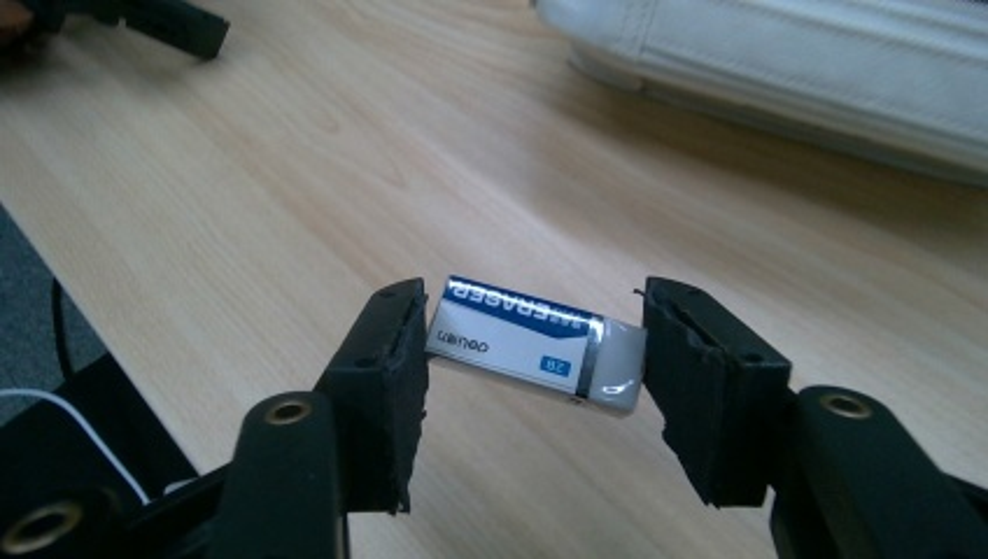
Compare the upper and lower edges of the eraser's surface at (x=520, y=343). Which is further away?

upper

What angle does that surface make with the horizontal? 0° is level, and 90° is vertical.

14 degrees

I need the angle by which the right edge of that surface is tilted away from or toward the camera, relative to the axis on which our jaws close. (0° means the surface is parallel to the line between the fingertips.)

toward by 3 degrees

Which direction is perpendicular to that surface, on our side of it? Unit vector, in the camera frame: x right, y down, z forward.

x=-0.04, y=-0.27, z=-0.96

